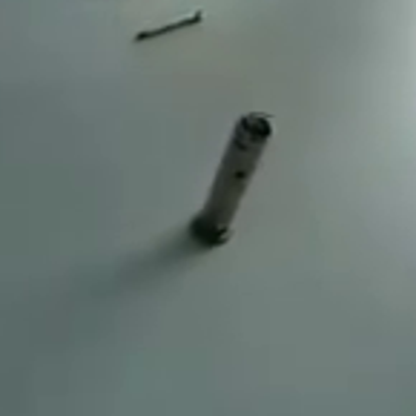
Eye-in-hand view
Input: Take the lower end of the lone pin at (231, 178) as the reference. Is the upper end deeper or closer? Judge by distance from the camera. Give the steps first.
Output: Ends: upper (259, 111); lower (203, 244)
Axis, lower to upper (right, down, forward): (0.25, -0.63, -0.74)
Result: closer
